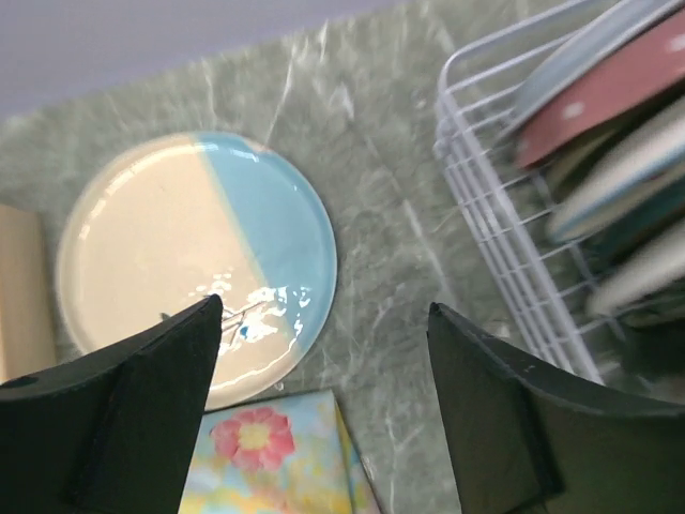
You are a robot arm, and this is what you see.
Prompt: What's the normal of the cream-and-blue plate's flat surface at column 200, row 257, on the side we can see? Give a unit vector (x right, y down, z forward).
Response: [0.00, -0.12, -0.99]

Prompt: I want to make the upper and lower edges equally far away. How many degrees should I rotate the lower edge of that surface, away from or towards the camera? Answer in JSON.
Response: {"turn": "away", "degrees": 7}

